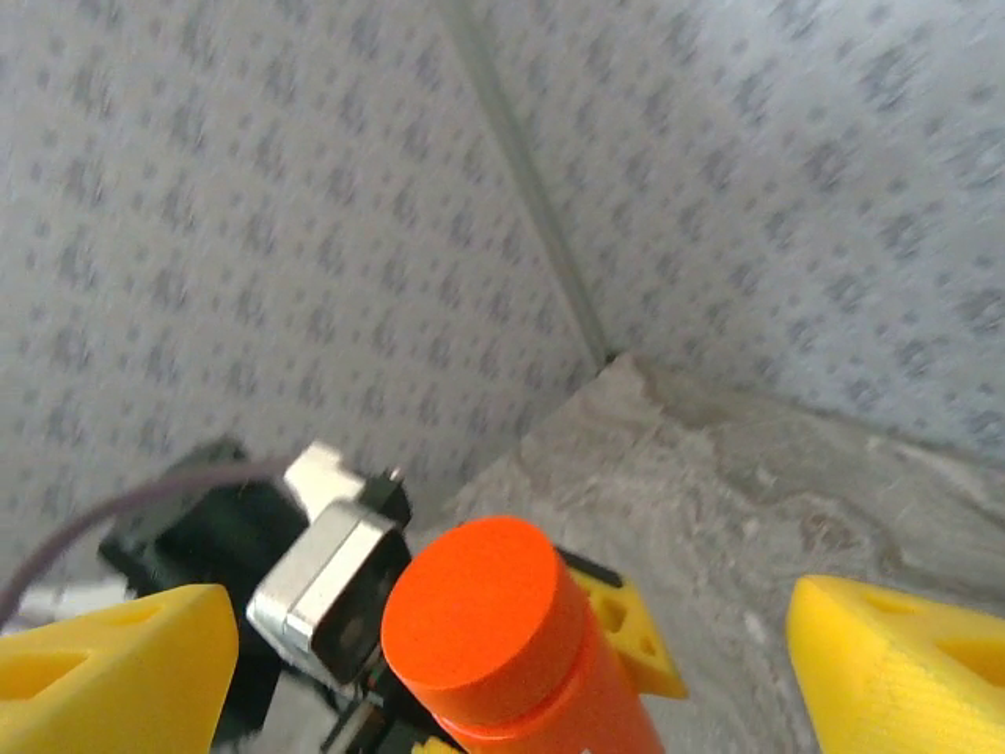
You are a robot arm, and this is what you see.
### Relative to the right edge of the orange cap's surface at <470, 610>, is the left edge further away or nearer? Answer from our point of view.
further away

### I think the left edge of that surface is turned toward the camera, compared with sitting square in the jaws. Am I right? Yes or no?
no

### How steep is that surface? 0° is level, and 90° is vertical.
5°

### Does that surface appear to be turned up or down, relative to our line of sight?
up

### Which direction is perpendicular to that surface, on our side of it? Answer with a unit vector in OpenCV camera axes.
(-0.33, -0.79, -0.52)

